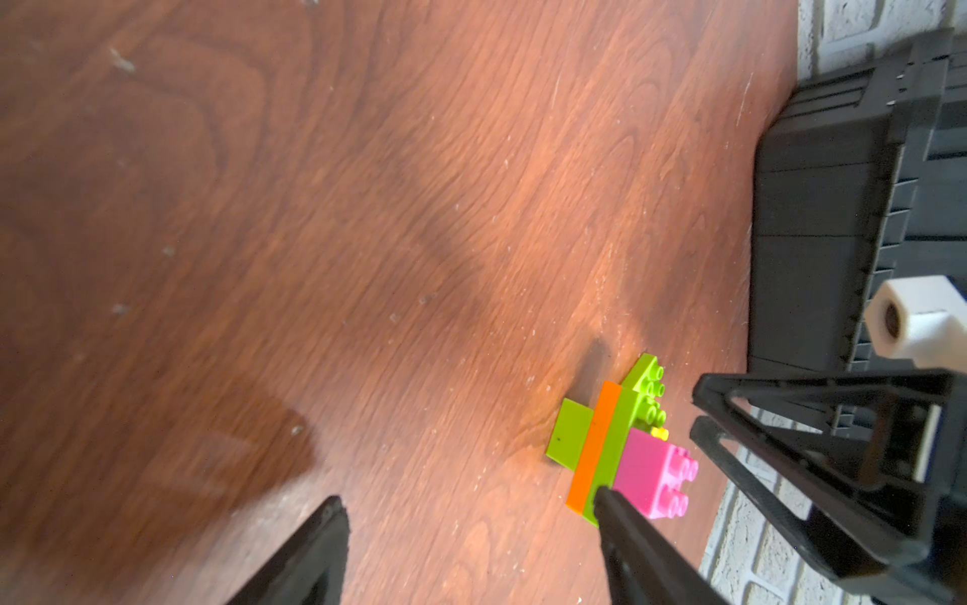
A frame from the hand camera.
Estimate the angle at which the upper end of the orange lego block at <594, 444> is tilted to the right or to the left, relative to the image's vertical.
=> to the right by 18°
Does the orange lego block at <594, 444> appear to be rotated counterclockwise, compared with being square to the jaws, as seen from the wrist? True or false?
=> false
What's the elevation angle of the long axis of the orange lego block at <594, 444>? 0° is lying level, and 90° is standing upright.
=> 1°
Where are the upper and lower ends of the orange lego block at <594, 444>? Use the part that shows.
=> <613, 382> and <573, 510>
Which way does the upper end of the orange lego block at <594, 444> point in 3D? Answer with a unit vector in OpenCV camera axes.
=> [0.34, -0.93, 0.10]
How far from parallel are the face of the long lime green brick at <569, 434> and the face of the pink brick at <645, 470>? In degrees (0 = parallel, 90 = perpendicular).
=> 3°
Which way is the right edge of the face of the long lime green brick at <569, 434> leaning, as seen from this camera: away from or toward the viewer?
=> toward the viewer
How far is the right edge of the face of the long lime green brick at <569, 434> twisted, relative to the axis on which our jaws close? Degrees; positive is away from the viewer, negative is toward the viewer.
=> -40
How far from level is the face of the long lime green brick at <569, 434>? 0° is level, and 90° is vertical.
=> 85°
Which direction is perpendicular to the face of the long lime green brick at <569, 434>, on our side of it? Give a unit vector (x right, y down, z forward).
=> [-0.62, -0.28, -0.73]
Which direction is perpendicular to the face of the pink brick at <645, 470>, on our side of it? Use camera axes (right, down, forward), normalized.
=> [-0.65, -0.31, -0.69]
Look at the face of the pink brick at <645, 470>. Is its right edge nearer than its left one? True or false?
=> true
